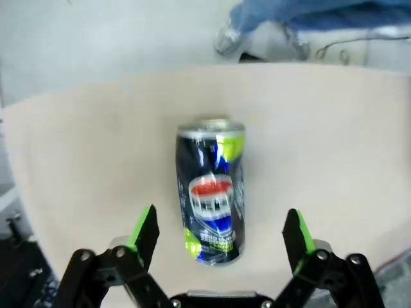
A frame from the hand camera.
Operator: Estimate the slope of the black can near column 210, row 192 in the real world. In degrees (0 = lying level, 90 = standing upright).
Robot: 1°.
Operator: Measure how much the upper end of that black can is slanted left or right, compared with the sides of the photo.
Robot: Left by 5°.
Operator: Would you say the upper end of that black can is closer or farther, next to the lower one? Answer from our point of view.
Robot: Closer.
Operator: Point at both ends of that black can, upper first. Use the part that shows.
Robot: column 204, row 120 and column 216, row 264
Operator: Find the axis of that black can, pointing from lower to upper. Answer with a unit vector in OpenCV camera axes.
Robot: (-0.08, -0.96, -0.26)
